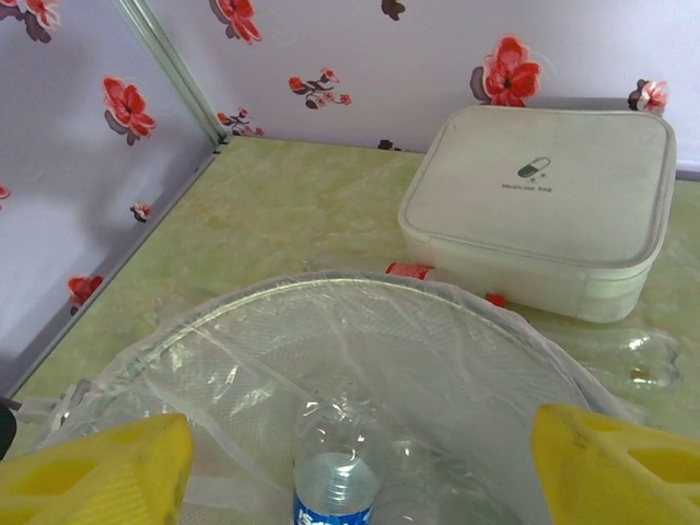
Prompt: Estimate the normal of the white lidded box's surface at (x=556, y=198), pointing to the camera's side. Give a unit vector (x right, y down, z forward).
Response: [-0.30, -0.57, -0.76]

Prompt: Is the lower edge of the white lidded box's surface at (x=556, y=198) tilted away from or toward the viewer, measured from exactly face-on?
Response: toward the viewer

